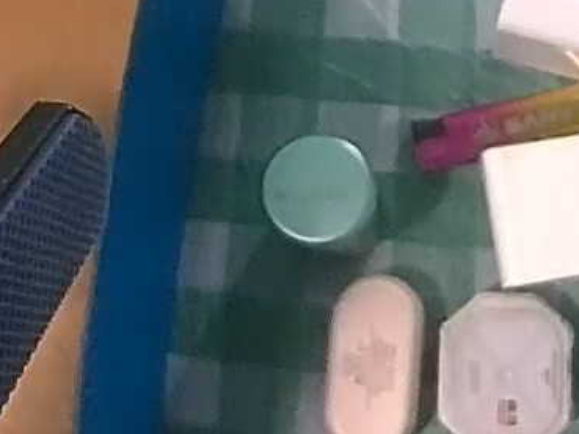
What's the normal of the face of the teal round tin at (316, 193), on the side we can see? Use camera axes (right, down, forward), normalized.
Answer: [-0.16, -0.19, -0.97]
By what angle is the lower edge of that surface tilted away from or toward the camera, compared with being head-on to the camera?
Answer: 13° toward the camera
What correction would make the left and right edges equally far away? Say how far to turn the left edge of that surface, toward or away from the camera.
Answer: Turn it 8° toward the camera
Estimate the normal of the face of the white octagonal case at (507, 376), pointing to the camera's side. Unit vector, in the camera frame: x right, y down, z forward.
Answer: [-0.15, -0.13, -0.98]
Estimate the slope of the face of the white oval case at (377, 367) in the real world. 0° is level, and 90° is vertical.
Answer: 0°
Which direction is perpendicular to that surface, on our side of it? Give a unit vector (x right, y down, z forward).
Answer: [-0.15, -0.15, -0.98]
